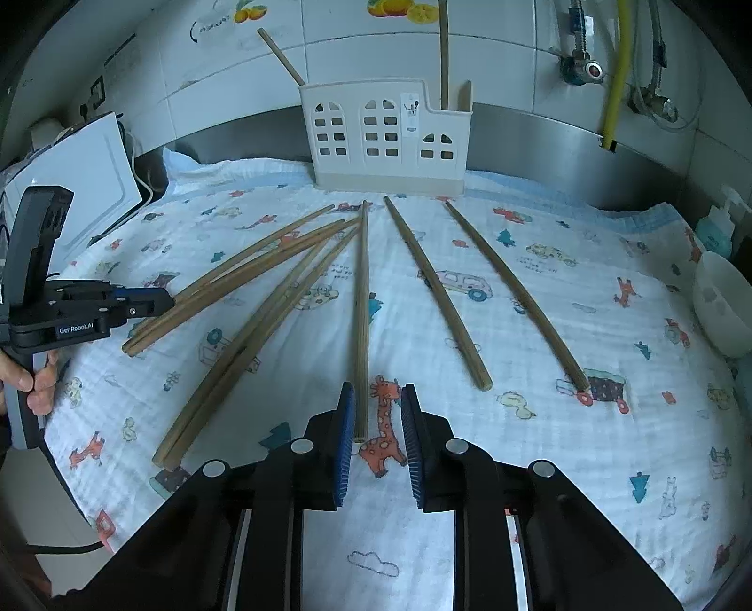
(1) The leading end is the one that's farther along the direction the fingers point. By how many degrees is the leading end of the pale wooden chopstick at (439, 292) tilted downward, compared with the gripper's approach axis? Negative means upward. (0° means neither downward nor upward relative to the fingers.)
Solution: -32
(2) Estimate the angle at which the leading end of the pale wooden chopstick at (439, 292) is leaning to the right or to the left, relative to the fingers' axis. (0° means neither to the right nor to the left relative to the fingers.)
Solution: Left by 14 deg
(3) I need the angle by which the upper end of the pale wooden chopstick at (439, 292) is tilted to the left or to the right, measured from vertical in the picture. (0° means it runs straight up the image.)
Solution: Left by 28 deg
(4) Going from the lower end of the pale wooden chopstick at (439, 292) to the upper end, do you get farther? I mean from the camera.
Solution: Yep
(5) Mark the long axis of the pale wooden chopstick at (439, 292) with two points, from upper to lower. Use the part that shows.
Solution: (384, 196) and (488, 390)
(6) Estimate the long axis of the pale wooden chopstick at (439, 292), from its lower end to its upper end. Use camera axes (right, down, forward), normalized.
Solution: [-0.21, -0.68, 0.70]
